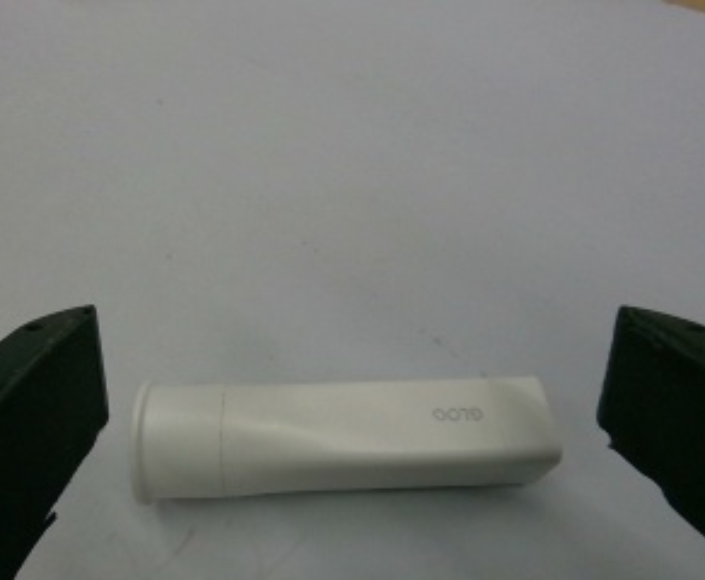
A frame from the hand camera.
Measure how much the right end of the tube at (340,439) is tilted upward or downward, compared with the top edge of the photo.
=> up by 2 degrees
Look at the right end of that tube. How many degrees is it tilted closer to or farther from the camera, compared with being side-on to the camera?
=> farther by 4 degrees
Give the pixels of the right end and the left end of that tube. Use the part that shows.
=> (558,430) and (132,447)
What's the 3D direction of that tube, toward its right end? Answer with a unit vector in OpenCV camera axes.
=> (0.99, -0.04, 0.10)
